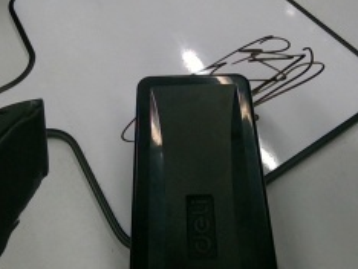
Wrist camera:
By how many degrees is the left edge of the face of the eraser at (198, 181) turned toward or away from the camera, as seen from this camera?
0°
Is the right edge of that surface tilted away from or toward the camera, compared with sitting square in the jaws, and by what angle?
5° toward the camera
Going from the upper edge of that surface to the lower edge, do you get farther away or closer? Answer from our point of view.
closer
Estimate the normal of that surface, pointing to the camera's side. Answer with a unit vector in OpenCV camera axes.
x=-0.06, y=-0.39, z=-0.92
